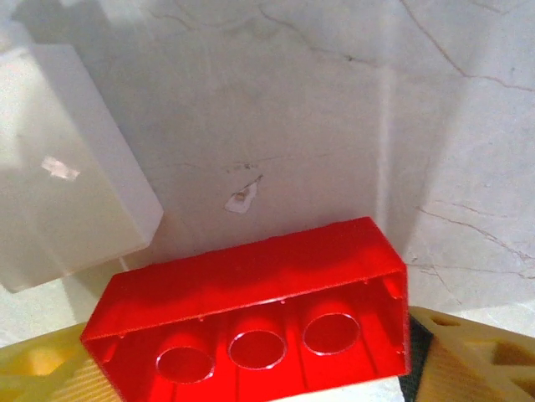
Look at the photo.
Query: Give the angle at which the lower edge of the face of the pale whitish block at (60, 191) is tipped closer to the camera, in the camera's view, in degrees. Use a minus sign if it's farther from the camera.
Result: -26
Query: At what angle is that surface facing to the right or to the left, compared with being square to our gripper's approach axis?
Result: Right by 5 degrees
